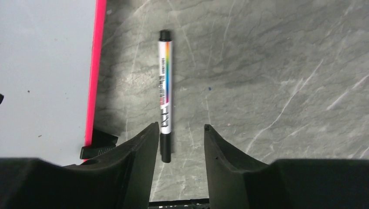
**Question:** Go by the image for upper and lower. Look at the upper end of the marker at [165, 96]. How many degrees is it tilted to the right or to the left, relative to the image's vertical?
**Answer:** 0°

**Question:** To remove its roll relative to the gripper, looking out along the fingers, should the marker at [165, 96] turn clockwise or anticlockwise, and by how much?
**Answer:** turn it anticlockwise by 4°

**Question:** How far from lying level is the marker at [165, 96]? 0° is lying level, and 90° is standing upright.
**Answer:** 2°

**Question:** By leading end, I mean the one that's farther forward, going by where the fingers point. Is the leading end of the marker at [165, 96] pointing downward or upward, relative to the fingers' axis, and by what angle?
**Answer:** upward by 68°

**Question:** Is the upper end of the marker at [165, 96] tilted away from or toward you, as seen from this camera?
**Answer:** toward me

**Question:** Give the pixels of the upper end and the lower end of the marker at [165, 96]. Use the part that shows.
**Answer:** [165, 29] and [165, 162]

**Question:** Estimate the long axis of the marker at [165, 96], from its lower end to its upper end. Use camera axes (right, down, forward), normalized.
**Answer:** [0.05, -0.88, -0.48]

